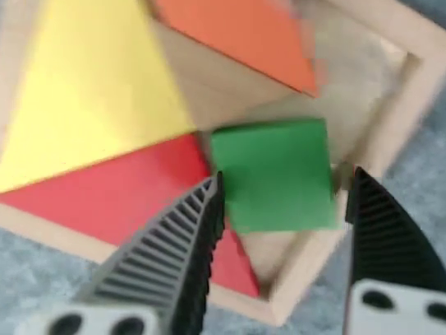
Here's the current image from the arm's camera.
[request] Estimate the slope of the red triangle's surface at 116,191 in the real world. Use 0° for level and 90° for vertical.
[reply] 2 degrees
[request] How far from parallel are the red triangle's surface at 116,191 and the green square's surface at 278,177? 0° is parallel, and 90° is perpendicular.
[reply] 4 degrees
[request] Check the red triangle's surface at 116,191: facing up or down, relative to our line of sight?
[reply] down
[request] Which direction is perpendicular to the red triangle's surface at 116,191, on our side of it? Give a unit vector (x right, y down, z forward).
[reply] [-0.06, 0.45, -0.89]
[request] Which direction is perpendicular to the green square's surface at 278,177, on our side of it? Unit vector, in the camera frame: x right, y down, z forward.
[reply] [-0.12, 0.43, -0.90]
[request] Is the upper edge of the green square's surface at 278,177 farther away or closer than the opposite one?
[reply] closer
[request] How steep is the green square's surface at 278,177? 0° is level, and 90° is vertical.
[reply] 3 degrees
